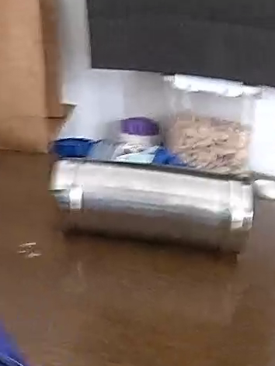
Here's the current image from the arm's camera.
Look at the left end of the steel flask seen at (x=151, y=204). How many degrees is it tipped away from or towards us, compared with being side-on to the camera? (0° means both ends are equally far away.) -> 6° away.
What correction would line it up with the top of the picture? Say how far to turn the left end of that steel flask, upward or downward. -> Turn it 9° down.
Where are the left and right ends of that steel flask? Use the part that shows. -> (x=49, y=192) and (x=252, y=222)
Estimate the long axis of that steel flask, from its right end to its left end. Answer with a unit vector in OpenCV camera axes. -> [-0.98, -0.10, 0.14]
